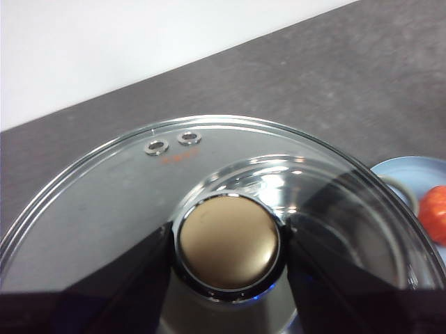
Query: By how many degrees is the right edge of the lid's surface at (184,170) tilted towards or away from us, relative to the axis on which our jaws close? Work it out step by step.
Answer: Normal (right, down, forward): [-0.01, -0.57, -0.82]
Line between the fingertips: [1.00, -0.01, -0.02]
Result: 1° away
